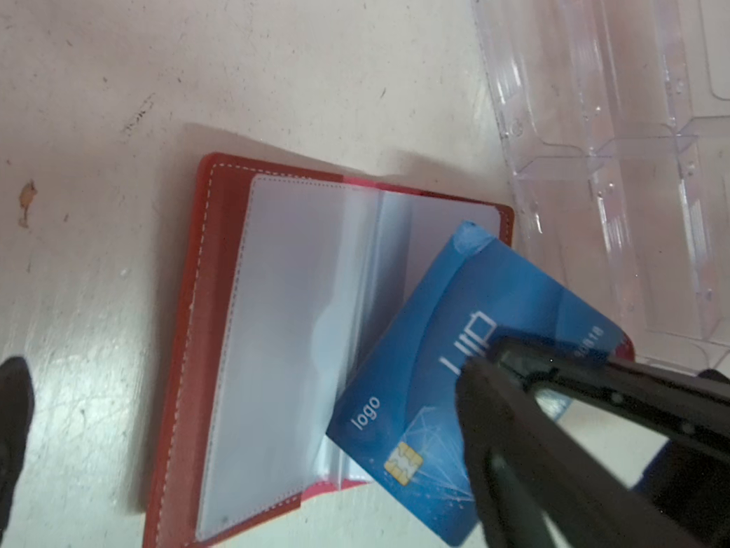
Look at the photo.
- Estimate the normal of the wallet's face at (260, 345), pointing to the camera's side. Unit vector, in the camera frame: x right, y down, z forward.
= (0.74, 0.25, -0.63)
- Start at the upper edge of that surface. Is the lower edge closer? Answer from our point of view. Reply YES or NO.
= NO
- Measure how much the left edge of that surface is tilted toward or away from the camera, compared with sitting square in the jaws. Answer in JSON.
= {"direction": "toward", "degrees": 33}
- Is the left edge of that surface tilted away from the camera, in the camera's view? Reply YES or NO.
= NO
